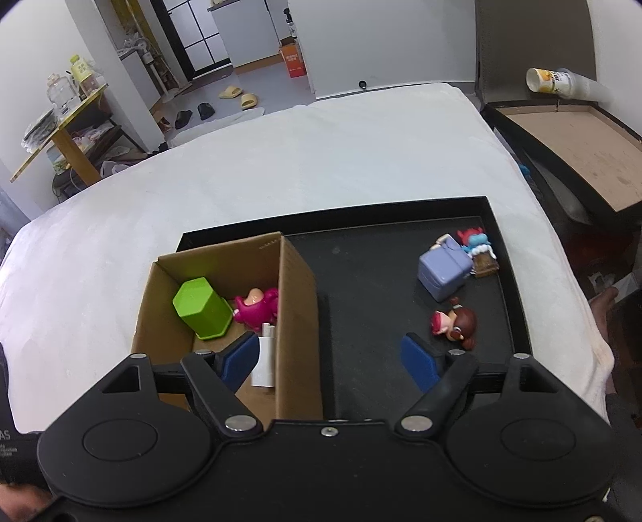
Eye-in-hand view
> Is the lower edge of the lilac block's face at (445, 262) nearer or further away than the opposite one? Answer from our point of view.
nearer
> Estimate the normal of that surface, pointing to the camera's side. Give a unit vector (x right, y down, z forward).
(-0.22, -0.53, -0.82)
